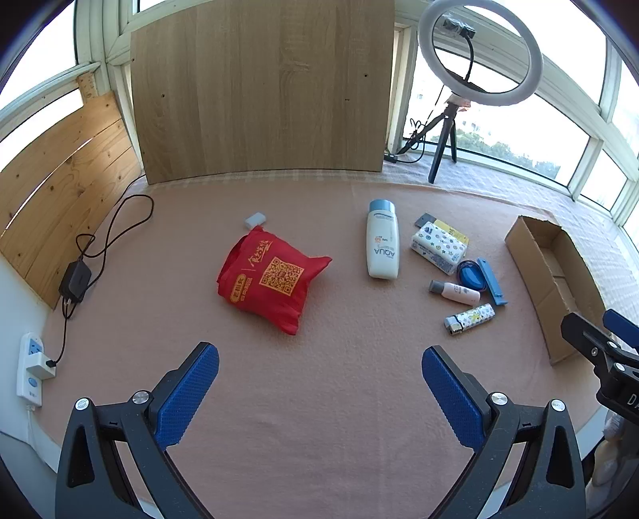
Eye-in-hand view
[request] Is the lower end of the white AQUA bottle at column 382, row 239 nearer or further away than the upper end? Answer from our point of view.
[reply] nearer
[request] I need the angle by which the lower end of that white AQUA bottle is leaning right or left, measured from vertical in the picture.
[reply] 0 deg
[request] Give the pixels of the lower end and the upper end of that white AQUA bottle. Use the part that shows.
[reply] column 382, row 280 and column 382, row 198
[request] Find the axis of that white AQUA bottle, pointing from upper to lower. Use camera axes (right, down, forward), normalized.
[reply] (-0.16, 0.80, -0.58)
